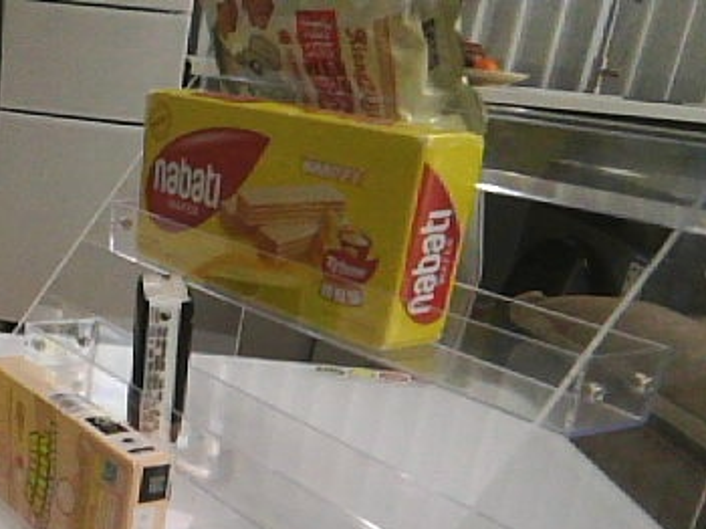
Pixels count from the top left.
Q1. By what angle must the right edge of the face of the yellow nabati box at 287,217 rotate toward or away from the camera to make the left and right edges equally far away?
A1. Turn it 47 degrees away from the camera

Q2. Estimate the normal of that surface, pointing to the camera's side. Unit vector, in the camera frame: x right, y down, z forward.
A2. [-0.68, 0.07, -0.73]

